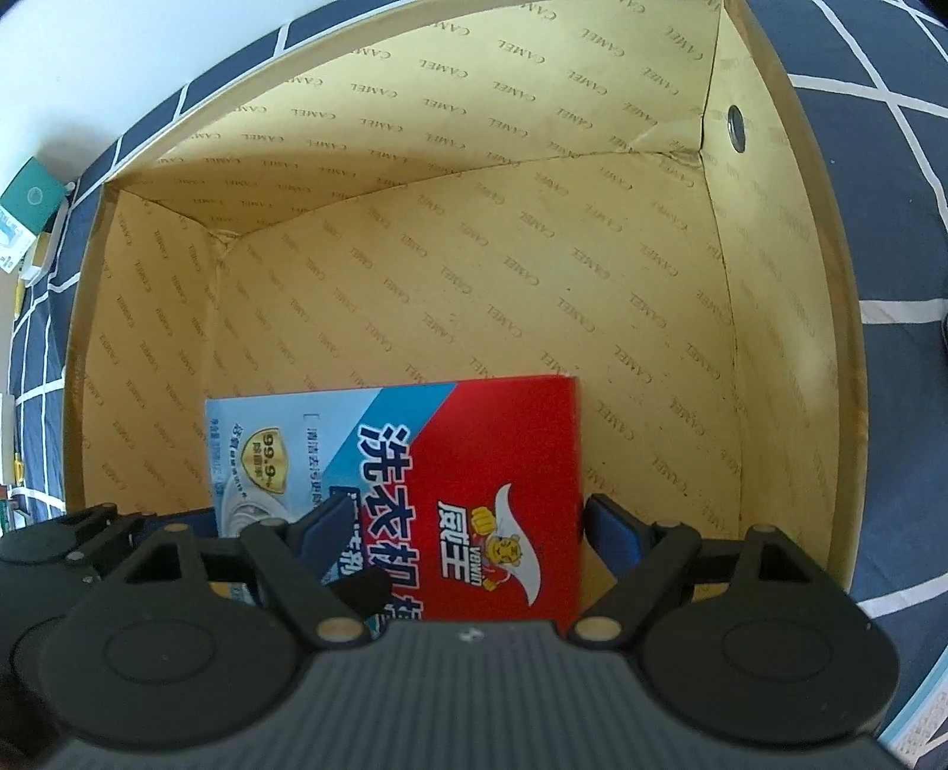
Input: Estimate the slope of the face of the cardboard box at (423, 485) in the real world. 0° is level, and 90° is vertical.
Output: 5 deg
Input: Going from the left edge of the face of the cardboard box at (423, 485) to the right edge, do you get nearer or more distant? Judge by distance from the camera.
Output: Nearer
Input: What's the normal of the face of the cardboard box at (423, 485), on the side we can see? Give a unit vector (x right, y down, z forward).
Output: [-0.29, -0.02, -0.96]
